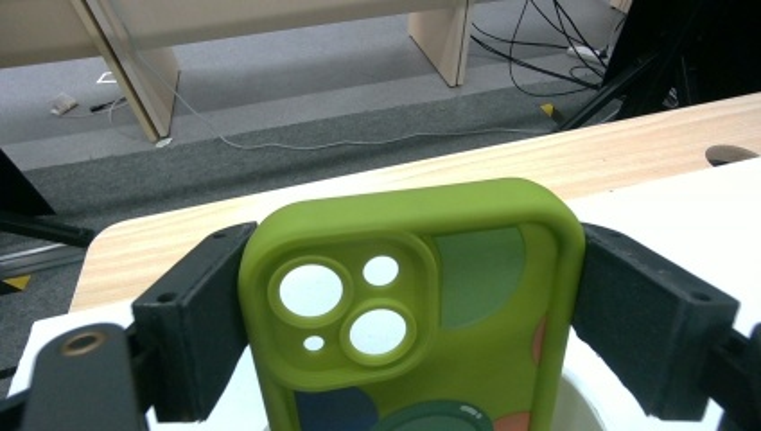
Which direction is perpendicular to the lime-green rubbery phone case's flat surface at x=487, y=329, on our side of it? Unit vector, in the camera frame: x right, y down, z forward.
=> (0.11, 0.35, -0.93)
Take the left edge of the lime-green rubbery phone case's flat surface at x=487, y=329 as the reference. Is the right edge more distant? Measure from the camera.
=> yes
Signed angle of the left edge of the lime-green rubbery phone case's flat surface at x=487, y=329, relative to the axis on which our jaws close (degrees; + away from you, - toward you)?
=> -6
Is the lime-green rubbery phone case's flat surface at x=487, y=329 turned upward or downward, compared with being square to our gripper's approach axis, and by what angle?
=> 3 deg down
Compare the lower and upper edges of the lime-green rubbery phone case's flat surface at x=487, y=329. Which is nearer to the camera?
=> upper
